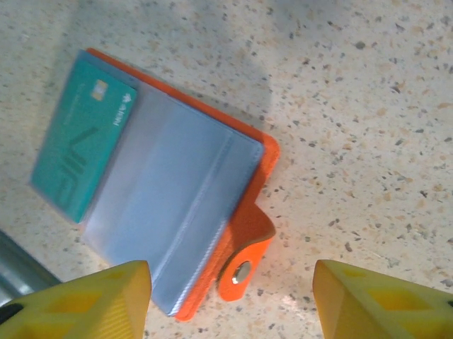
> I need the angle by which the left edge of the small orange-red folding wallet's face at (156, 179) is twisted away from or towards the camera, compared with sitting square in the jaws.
Away from the camera by 21°.
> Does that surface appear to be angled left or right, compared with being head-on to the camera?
Left.
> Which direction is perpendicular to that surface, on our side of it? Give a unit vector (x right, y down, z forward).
(-0.37, -0.04, -0.93)
